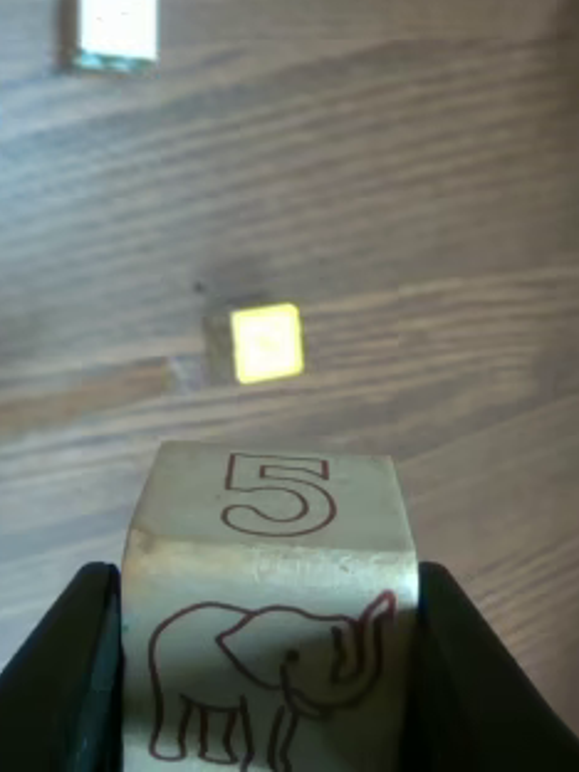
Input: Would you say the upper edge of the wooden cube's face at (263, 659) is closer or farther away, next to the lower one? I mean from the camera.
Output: Closer.
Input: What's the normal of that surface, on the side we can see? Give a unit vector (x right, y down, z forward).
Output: (0.02, 0.22, -0.98)
